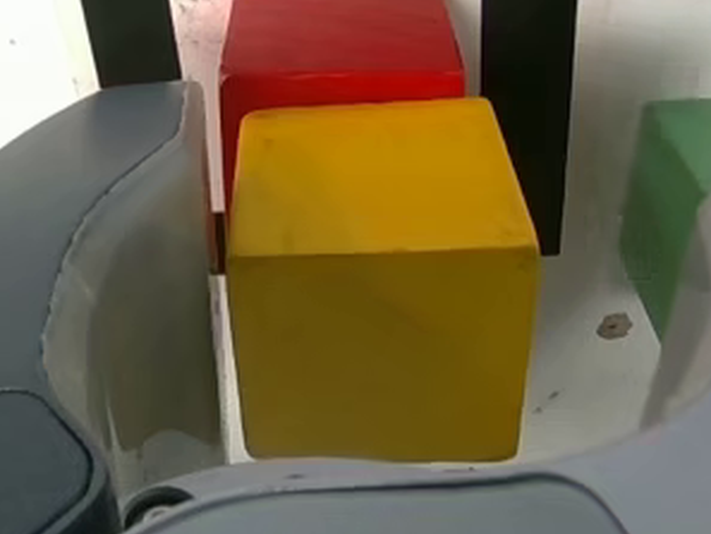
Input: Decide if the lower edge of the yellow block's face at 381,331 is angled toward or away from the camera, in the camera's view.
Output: Away
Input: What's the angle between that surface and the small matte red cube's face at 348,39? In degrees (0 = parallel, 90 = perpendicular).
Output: 85°
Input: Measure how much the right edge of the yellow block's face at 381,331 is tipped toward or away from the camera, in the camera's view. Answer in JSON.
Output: {"direction": "away", "degrees": 4}
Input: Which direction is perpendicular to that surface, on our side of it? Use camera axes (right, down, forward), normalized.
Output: (0.04, 0.55, -0.84)
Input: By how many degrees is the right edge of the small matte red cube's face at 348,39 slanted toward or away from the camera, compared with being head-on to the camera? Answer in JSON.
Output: {"direction": "none", "degrees": 0}
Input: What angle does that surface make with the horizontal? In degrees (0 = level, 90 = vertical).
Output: 89°
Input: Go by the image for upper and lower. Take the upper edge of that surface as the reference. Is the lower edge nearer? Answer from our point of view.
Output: Yes
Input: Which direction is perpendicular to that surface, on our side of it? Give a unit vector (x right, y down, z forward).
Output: (0.02, -0.78, -0.62)
